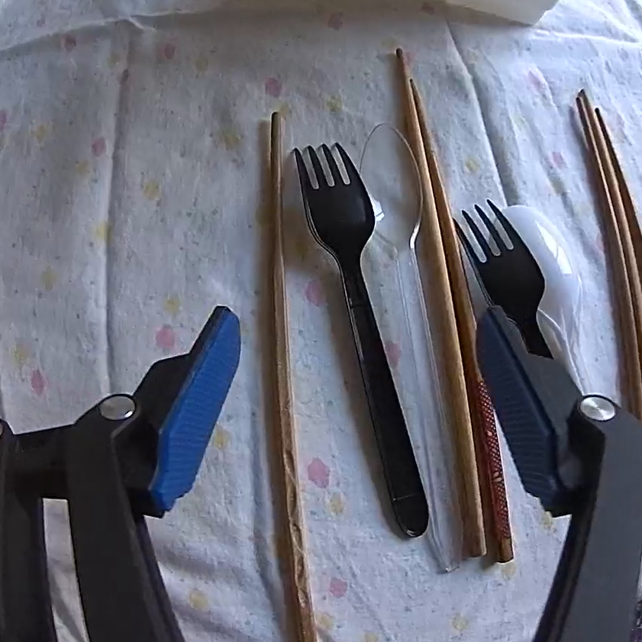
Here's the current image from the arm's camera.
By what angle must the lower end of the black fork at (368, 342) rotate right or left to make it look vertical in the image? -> Turn it left by 13 degrees.
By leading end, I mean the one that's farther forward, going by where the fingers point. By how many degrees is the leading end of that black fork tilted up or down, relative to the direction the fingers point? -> Up by 58 degrees.
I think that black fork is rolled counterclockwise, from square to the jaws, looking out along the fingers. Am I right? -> Yep.
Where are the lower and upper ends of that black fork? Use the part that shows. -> (416, 537) and (322, 143)
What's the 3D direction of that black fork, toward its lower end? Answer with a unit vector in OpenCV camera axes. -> x=0.21, y=0.98, z=-0.05
